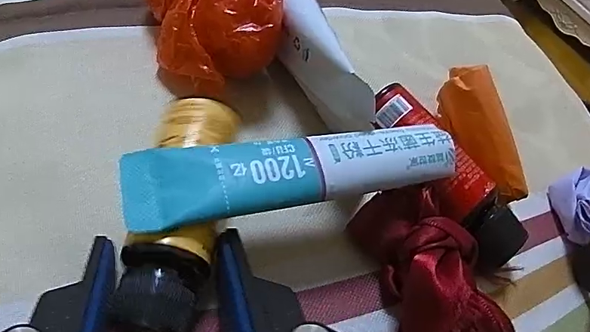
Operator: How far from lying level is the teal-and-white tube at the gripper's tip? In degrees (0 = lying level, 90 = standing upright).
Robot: 3 degrees.
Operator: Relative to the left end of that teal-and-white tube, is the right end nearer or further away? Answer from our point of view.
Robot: Further away.
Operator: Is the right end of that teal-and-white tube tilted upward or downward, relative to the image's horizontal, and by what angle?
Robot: 8 degrees upward.
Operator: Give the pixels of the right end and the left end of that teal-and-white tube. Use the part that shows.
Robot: (x=454, y=149) and (x=121, y=195)
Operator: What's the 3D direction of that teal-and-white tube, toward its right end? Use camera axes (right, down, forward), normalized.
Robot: x=0.94, y=-0.12, z=0.32
